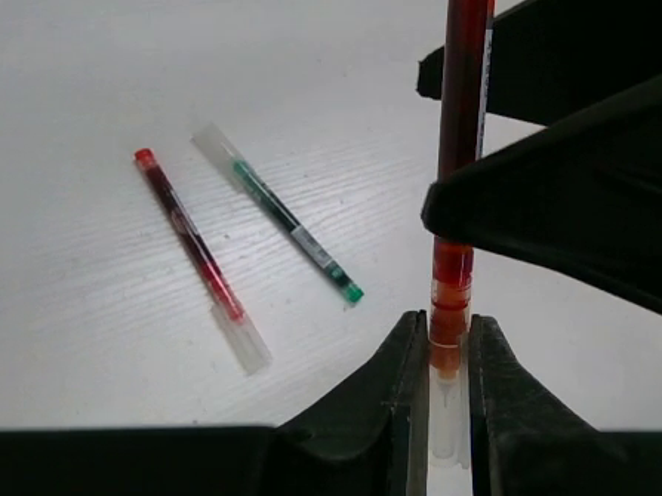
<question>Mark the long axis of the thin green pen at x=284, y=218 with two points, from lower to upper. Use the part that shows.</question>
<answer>x=360, y=298 and x=200, y=129</answer>
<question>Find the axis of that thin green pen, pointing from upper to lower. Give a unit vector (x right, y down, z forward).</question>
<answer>[0.67, 0.73, -0.12]</answer>
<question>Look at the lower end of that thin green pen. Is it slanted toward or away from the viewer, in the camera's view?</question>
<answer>toward the viewer</answer>
